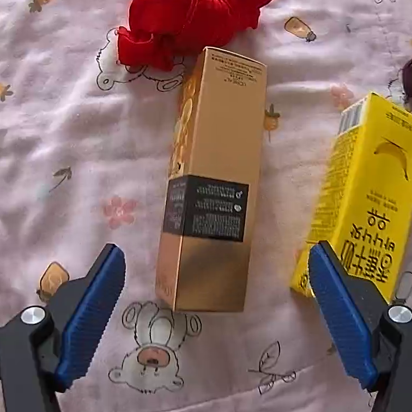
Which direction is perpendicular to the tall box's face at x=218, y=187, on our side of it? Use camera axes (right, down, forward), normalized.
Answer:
[0.33, -0.01, -0.94]
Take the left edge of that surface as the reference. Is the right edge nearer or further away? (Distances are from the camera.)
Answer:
further away
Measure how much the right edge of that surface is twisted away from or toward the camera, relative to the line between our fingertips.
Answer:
20° away from the camera
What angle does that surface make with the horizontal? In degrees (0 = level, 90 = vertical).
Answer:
9°
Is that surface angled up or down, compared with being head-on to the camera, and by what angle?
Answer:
4° up
